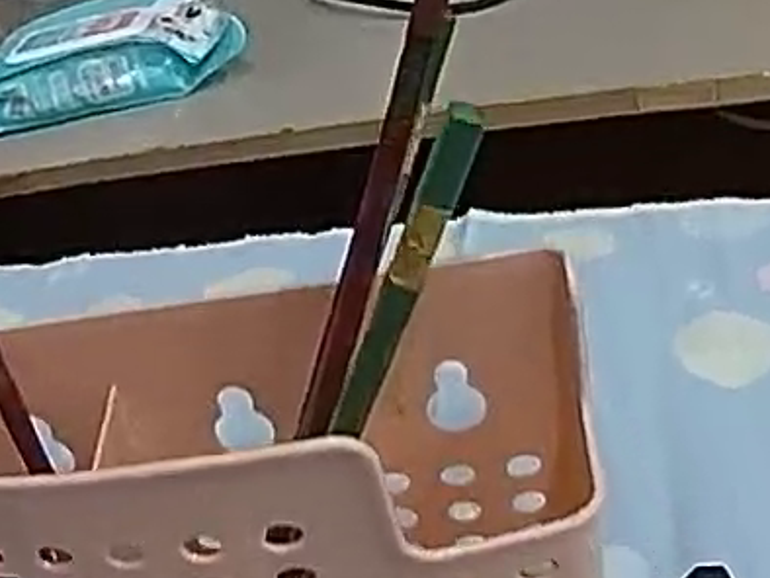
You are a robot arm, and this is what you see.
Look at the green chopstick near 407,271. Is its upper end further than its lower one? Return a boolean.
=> False
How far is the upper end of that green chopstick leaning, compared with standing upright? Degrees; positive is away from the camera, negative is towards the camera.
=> -6
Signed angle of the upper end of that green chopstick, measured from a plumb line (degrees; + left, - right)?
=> -27
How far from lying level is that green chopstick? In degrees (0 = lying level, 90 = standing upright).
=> 63 deg
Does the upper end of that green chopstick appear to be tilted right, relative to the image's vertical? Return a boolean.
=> True
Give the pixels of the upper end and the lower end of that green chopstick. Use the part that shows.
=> 471,106 and 343,435
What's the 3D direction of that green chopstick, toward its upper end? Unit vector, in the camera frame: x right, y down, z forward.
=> x=0.29, y=-0.75, z=-0.60
